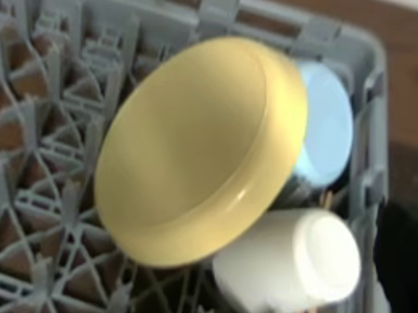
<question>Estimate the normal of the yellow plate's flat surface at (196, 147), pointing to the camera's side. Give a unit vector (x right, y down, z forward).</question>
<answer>(-0.57, -0.49, -0.66)</answer>
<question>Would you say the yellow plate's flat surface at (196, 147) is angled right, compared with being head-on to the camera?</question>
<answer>no</answer>
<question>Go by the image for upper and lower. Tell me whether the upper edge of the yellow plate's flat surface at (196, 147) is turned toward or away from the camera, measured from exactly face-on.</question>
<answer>away</answer>
